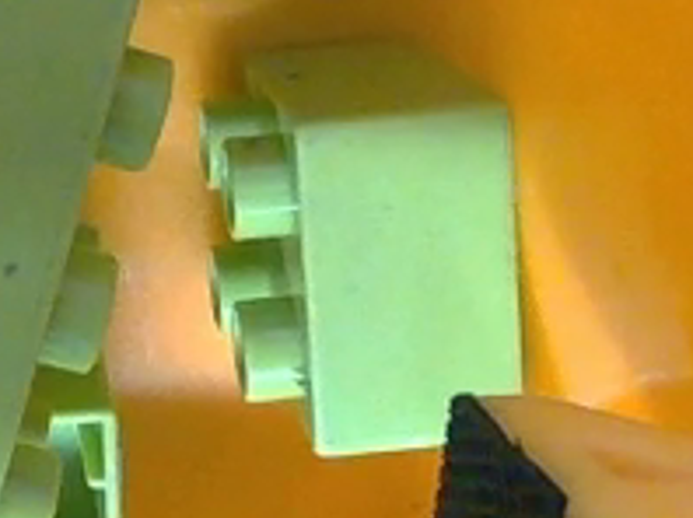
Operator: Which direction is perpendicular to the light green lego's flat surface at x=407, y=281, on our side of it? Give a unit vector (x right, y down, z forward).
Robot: [0.35, 0.28, -0.89]
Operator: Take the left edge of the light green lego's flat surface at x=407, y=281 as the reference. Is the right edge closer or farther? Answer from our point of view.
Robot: Farther
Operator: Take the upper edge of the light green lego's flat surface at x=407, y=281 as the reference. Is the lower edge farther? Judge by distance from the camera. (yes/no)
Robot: Yes
